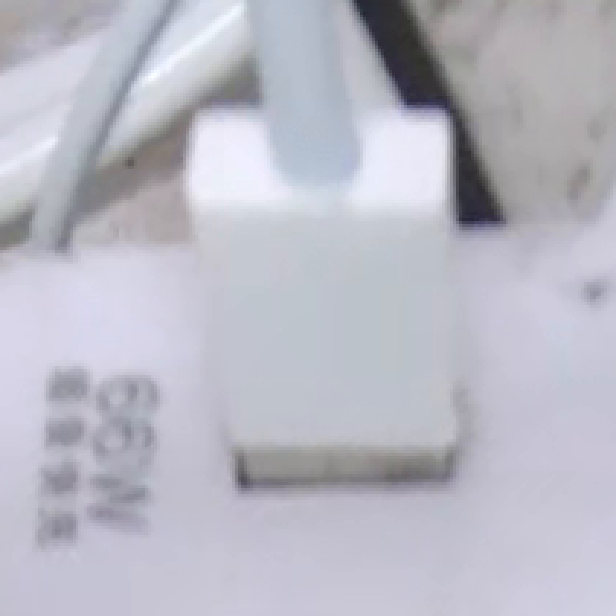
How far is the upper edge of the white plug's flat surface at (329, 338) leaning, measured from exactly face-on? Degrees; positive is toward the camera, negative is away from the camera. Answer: 36
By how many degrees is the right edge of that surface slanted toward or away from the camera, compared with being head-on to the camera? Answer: 9 deg toward the camera
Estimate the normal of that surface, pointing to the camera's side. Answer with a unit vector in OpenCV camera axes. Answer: [-0.14, 0.57, -0.81]
